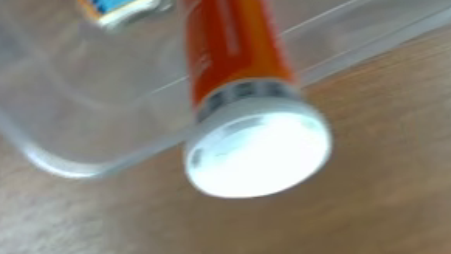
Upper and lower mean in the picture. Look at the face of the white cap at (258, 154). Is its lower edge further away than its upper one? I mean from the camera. yes
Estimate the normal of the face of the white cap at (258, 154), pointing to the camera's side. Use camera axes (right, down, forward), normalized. x=0.04, y=0.63, z=-0.77
